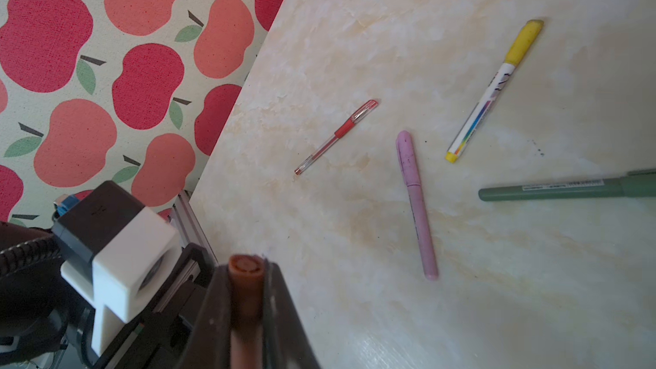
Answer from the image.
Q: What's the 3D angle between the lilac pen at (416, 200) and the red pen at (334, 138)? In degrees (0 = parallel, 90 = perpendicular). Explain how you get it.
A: Ends: upper (401, 131); lower (433, 280)
Axis, lower to upper (right, down, forward): (-0.05, -0.96, 0.28)
Other ends: right (375, 99); left (295, 174)
Other axis, left to right: (0.70, -0.57, -0.43)
Result: 67 deg
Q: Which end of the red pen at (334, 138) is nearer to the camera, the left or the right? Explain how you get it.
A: Ends: right (375, 99); left (295, 174)
Axis, left to right (right, down, forward): (0.70, -0.57, -0.43)
Result: The right end
